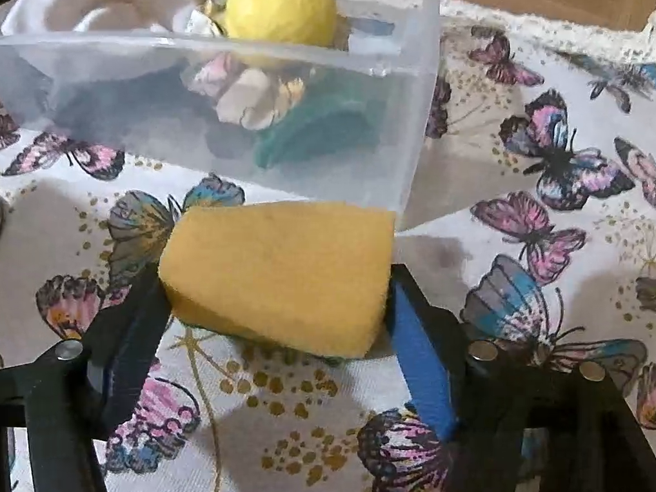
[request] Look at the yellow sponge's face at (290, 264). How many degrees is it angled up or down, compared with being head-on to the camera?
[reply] up by 24°
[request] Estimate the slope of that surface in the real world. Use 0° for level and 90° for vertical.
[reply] 8°
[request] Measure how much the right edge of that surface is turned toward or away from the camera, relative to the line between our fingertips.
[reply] toward by 4°
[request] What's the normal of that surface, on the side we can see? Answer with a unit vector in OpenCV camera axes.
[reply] [0.05, -0.45, -0.89]
